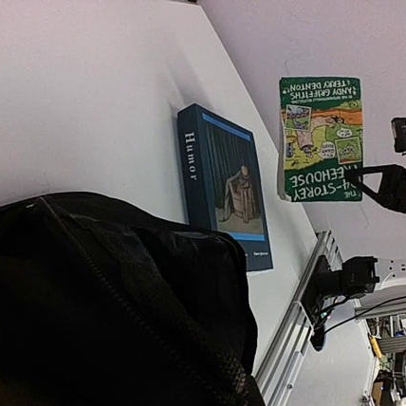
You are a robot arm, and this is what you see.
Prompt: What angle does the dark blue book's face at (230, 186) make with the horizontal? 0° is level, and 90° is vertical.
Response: 3°

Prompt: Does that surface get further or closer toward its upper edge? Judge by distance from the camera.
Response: Further

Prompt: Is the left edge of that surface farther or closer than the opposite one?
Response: Closer

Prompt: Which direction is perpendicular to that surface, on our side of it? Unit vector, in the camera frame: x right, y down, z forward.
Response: [0.75, -0.25, -0.61]

